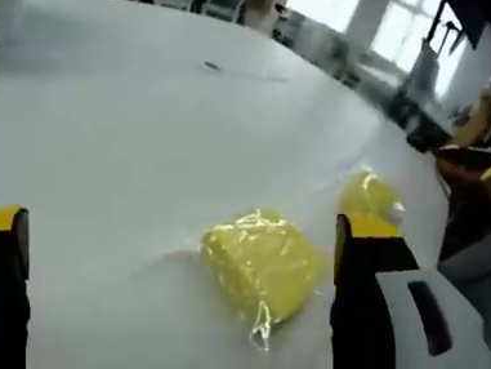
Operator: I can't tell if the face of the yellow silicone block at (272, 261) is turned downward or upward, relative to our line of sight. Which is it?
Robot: Up.
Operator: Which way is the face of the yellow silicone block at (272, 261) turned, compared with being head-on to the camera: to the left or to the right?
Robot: Right.
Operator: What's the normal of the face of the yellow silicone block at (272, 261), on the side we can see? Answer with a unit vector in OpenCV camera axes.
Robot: (0.42, -0.66, -0.62)
